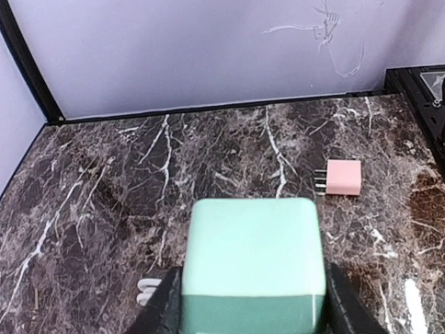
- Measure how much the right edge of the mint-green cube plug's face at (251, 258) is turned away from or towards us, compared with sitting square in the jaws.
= 1° towards.
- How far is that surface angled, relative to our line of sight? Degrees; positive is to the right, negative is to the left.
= -2
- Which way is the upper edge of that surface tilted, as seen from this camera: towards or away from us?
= Away.
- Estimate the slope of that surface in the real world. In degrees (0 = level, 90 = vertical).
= 7°.
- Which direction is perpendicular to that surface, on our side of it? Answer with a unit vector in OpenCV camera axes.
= [-0.11, -0.60, -0.79]
